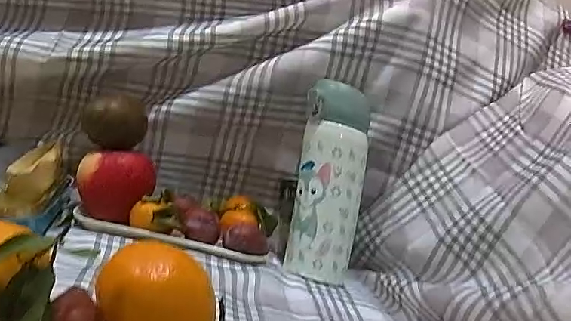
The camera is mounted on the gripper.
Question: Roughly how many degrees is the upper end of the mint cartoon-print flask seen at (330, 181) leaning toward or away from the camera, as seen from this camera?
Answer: 4° away from the camera.

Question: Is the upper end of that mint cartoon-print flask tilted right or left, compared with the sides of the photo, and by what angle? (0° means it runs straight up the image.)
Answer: 10° right.

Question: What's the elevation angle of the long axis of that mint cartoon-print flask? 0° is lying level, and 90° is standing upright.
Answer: 76°.

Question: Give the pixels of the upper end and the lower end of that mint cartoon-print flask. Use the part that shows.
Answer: (344, 83) and (311, 278)

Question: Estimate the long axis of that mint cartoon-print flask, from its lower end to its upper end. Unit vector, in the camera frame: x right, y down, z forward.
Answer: (0.21, -0.97, 0.08)

